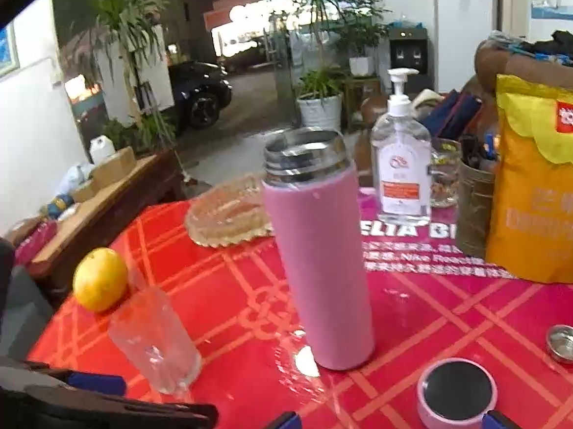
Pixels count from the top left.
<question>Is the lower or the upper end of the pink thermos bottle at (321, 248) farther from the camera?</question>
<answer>lower</answer>
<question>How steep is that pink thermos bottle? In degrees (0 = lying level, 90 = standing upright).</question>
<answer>88°</answer>
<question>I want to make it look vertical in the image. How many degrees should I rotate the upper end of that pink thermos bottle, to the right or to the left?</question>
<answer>turn it 11° right</answer>
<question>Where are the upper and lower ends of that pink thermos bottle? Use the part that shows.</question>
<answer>(299, 128) and (347, 369)</answer>
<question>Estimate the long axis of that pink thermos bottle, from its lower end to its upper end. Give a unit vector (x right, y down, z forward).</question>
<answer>(-0.22, -0.87, -0.45)</answer>
